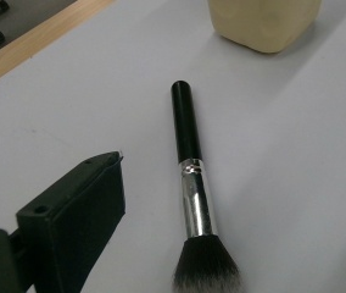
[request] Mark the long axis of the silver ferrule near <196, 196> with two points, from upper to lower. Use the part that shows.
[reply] <192, 159> and <200, 236>
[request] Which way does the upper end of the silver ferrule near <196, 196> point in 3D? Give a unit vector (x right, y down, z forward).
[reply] (-0.05, -0.80, 0.59)
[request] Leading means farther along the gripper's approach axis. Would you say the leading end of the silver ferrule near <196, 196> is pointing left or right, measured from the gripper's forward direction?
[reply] Left.
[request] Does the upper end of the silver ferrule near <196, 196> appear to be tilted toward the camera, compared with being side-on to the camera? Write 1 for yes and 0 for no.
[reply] 0
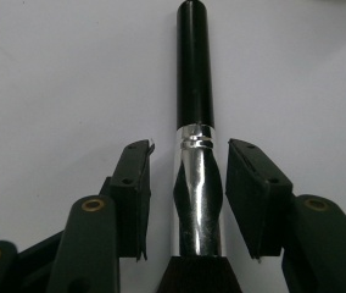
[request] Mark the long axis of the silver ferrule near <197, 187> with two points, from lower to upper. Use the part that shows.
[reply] <201, 255> and <194, 124>
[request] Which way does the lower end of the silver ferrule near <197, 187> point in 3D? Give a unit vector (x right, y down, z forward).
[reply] (0.02, 0.91, -0.42)
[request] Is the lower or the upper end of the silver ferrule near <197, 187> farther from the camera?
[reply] The upper end.
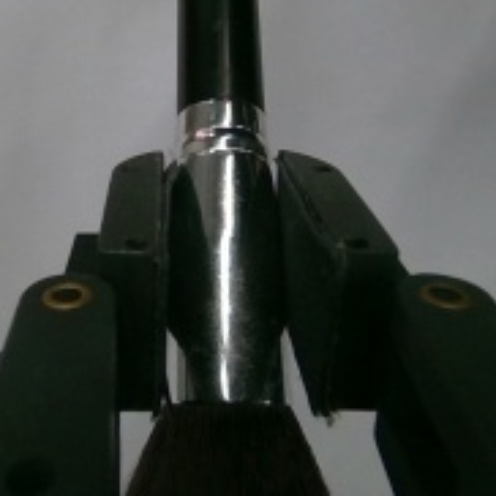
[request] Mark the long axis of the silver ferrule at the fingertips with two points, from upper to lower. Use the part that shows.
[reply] <216, 101> and <234, 402>
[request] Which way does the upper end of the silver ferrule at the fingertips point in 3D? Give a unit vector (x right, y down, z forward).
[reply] (-0.06, -0.98, 0.18)
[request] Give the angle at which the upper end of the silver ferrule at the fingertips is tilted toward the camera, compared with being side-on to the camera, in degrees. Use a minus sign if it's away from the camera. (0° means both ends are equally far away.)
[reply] -11
